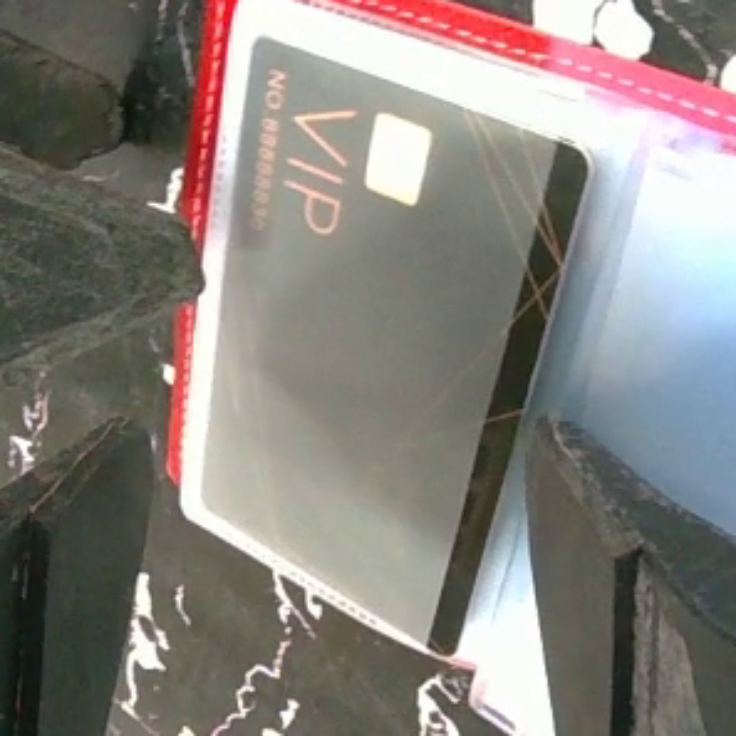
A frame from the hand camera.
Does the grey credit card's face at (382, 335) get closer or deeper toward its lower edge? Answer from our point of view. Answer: deeper
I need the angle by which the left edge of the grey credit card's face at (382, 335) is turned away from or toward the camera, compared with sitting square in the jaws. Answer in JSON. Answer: {"direction": "away", "degrees": 35}
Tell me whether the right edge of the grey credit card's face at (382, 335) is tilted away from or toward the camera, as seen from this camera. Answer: toward
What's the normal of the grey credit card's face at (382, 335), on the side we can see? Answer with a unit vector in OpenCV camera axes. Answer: x=-0.58, y=0.31, z=-0.75
